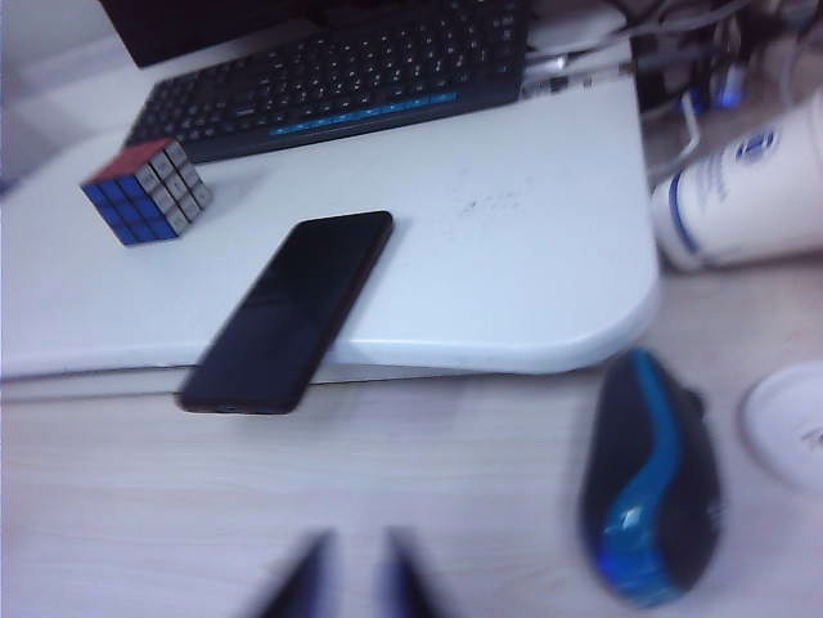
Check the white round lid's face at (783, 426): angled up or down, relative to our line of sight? up
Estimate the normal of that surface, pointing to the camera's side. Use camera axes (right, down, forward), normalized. x=-0.28, y=-0.74, z=-0.61
